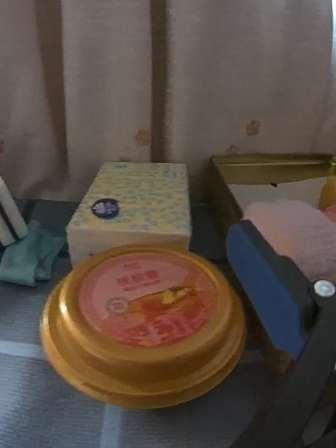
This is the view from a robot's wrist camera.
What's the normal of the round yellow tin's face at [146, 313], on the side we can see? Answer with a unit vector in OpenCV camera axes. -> (0.07, -0.83, -0.56)
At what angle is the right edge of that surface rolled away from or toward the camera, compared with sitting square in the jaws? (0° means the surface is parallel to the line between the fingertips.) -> Toward by 2°
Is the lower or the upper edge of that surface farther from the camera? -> Upper
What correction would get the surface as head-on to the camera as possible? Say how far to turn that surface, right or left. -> Turn it left by 4°
